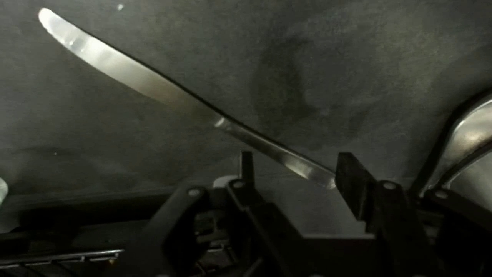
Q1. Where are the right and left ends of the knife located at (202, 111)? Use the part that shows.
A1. (337, 184) and (34, 20)

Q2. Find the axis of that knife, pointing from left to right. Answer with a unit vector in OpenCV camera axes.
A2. (0.79, 0.42, 0.44)

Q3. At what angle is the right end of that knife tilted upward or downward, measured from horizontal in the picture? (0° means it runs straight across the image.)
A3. 28° downward

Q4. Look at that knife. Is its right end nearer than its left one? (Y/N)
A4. N

